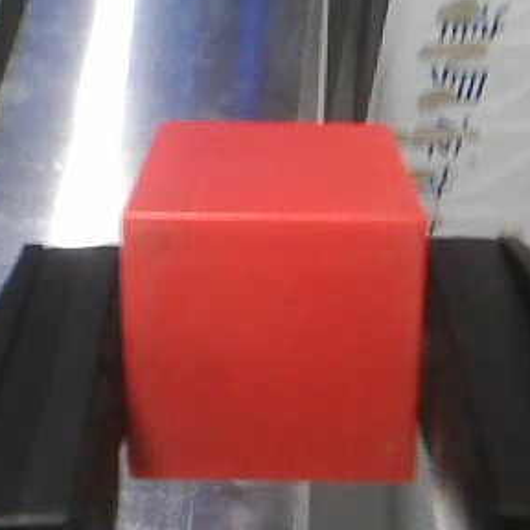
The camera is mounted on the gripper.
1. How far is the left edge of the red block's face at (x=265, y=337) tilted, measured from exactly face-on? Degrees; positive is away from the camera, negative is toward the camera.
-2
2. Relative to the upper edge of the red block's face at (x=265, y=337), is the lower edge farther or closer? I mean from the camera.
Farther
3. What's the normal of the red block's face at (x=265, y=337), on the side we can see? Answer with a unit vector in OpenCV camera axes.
x=0.02, y=0.45, z=-0.89
